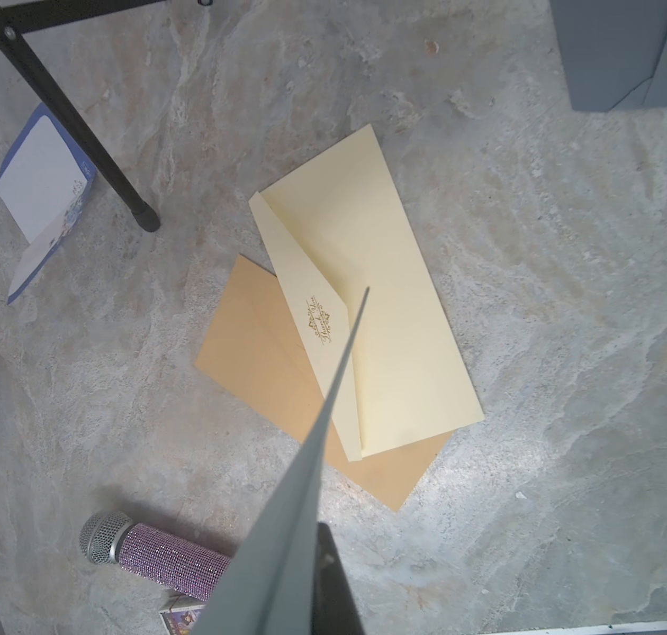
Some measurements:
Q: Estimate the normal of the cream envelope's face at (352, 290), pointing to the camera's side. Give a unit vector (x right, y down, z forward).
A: (-0.23, 0.10, -0.97)
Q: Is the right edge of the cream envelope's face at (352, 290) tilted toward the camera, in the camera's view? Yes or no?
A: Yes.
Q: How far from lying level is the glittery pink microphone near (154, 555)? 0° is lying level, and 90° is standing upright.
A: 3°.
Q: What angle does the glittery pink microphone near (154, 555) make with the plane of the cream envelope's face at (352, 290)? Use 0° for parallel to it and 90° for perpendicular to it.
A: 2°.
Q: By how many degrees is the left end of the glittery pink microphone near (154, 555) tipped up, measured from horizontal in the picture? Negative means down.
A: 21
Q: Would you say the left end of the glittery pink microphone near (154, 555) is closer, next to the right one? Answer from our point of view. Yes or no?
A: No.
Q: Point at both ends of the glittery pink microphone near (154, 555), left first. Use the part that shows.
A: (82, 528) and (222, 582)
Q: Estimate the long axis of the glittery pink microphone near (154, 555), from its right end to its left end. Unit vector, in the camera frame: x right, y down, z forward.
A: (-0.97, -0.15, 0.17)
